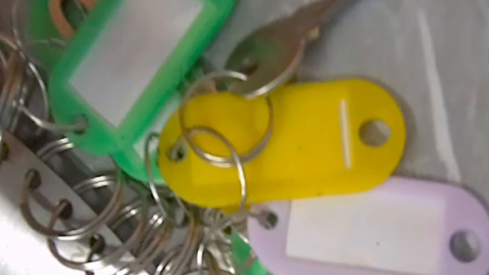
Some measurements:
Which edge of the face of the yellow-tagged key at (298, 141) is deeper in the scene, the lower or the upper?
Upper.
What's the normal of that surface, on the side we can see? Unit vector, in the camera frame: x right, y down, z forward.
(-0.19, -0.33, -0.93)
